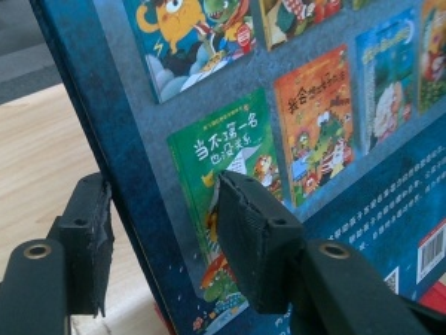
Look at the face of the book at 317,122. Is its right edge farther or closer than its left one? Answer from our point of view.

Farther

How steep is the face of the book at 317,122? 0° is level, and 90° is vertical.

53°

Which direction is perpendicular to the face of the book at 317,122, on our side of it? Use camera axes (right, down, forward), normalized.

[0.64, 0.15, -0.76]

